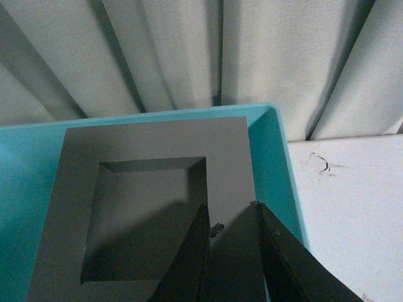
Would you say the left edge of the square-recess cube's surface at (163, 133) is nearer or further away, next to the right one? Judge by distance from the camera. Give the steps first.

Normal (right, down, forward): x=-0.10, y=-0.42, z=-0.90
Result: further away

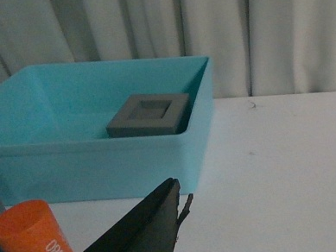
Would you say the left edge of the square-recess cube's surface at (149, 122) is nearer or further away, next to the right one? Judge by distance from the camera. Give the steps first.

Normal (right, down, forward): x=-0.20, y=-0.81, z=-0.55
Result: further away

